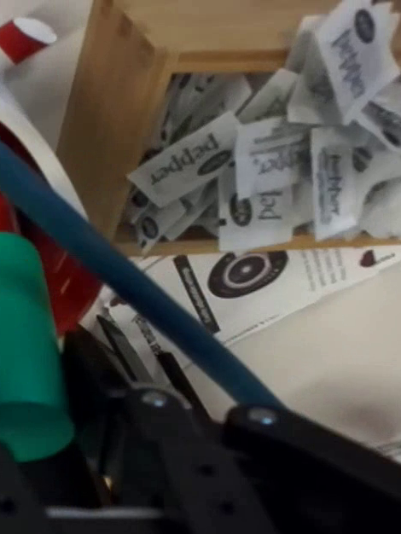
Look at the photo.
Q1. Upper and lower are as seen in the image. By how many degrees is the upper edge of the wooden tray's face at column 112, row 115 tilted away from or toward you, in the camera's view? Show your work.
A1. Normal (right, down, forward): x=-0.85, y=0.06, z=-0.53
Result: 0°

